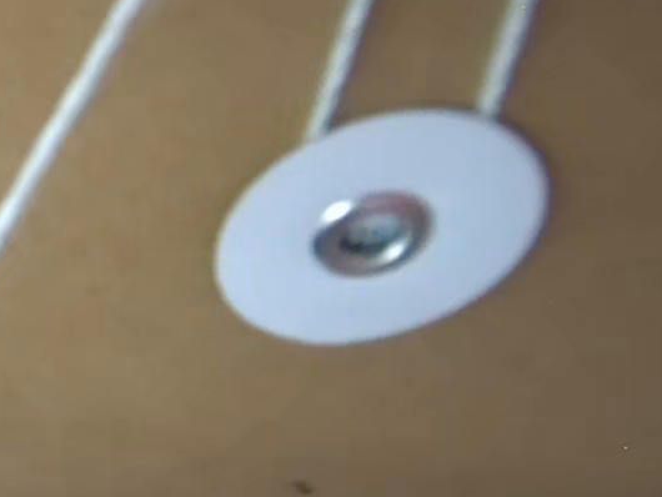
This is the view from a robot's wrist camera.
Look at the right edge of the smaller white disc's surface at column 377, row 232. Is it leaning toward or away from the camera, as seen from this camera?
away from the camera
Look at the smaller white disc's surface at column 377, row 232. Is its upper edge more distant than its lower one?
nope
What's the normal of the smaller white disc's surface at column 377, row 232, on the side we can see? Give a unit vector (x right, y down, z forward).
[0.29, 0.61, -0.74]
